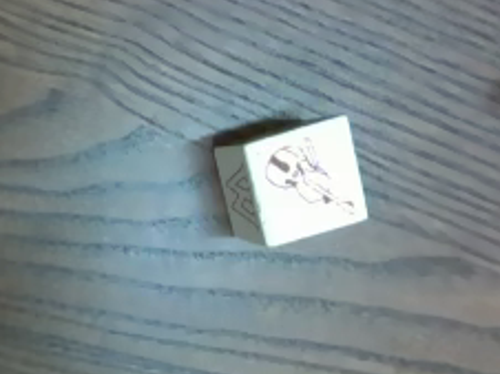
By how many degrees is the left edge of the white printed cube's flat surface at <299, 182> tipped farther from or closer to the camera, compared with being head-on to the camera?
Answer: Closer by 21 degrees.
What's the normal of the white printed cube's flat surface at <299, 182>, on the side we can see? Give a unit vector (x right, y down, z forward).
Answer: x=0.31, y=0.04, z=-0.95
